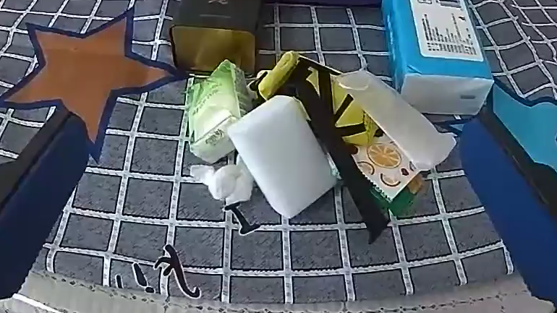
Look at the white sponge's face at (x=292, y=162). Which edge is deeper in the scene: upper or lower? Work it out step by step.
Normal (right, down, forward): (0.42, 0.20, -0.89)
Result: lower

